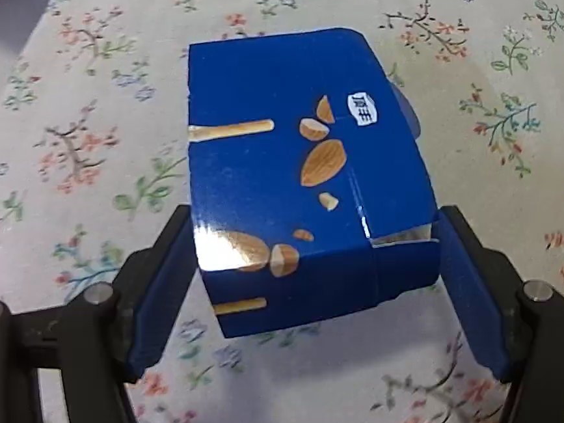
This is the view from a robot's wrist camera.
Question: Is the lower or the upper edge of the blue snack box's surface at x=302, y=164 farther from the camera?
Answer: The upper edge

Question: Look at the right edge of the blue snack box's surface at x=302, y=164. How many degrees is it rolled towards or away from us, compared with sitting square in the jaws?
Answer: Away from us by 2°

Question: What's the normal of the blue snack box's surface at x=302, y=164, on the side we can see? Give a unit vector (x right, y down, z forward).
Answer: [-0.03, -0.42, -0.91]

